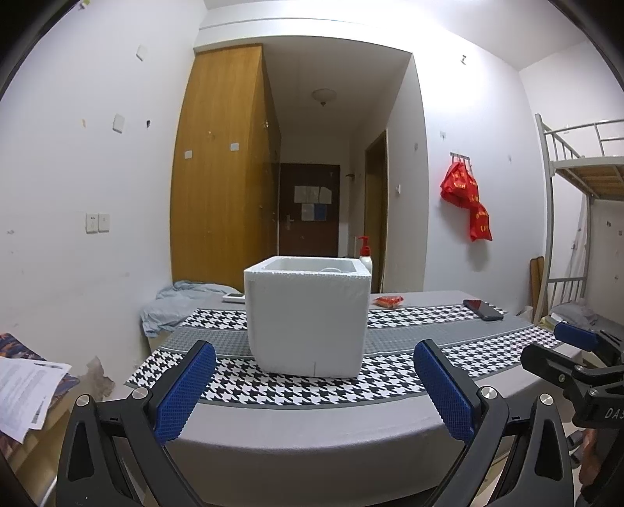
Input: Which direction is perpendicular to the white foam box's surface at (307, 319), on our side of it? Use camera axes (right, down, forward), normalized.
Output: (-0.09, 0.10, -0.99)
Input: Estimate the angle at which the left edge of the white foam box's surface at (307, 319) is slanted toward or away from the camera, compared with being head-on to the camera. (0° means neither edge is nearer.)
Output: Away by 7°
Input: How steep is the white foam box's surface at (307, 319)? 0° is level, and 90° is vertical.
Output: 90°
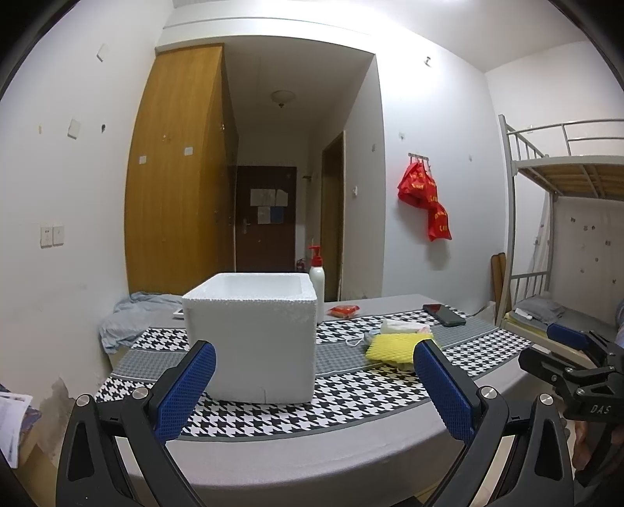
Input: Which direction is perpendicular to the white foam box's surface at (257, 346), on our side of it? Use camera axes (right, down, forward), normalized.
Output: (0.09, 0.10, -0.99)
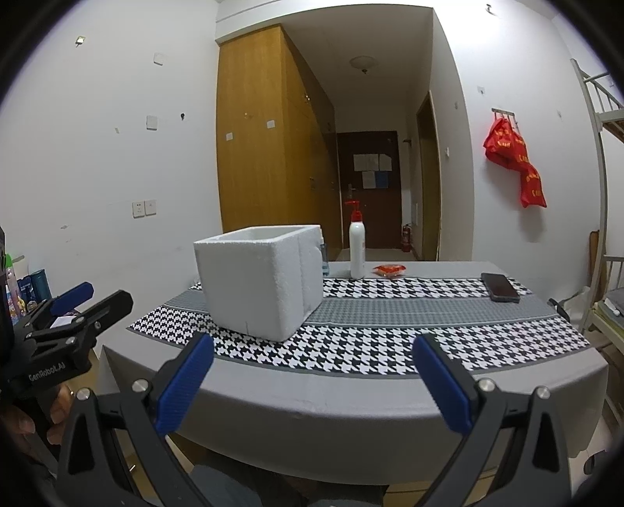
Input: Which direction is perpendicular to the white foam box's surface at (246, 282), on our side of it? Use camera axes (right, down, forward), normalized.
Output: (-0.38, 0.23, -0.89)
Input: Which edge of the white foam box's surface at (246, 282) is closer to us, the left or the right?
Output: Right
